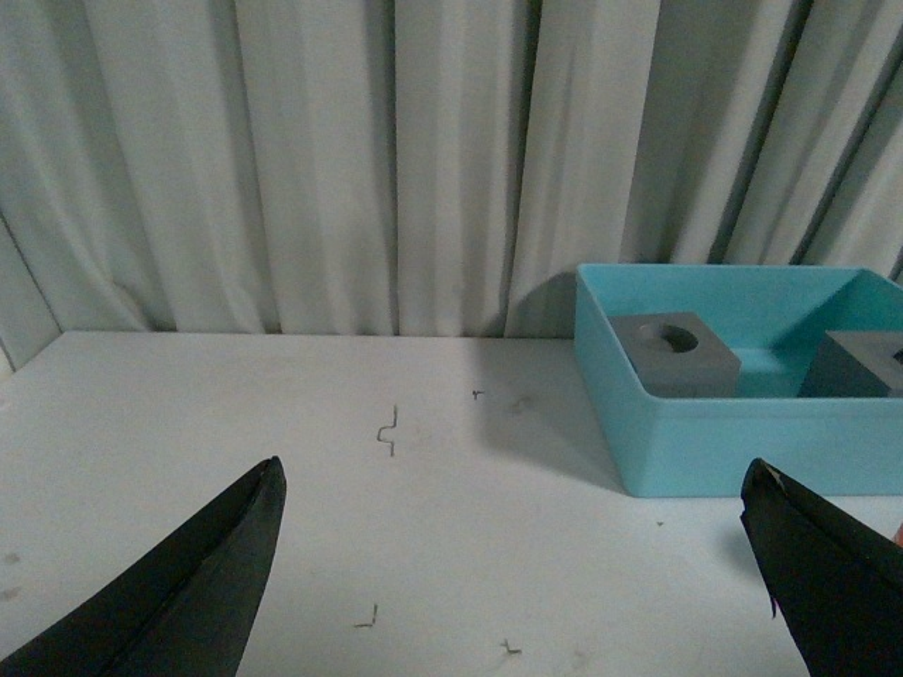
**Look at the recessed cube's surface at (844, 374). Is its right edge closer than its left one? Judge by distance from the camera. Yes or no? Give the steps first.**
Normal (right, down, forward): [-1.00, 0.03, -0.04]
Result: yes

